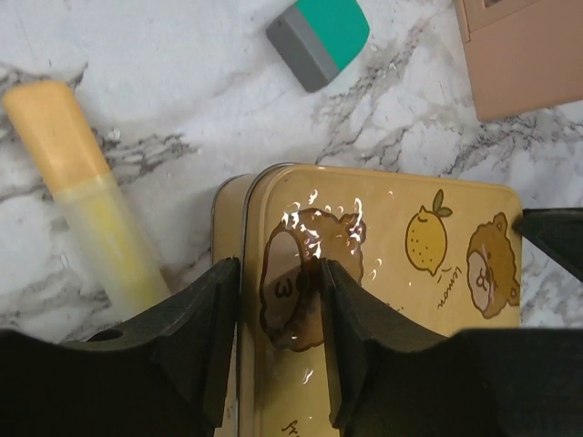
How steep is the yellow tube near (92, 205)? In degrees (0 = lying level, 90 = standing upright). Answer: 3 deg.
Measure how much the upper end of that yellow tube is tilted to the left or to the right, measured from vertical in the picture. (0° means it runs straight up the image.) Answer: 28 deg to the left.
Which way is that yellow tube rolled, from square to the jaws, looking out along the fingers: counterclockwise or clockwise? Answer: Counterclockwise.
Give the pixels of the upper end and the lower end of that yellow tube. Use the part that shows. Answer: (27, 84) and (147, 308)
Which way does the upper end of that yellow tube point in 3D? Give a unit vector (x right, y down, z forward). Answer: x=-0.34, y=-0.90, z=-0.26
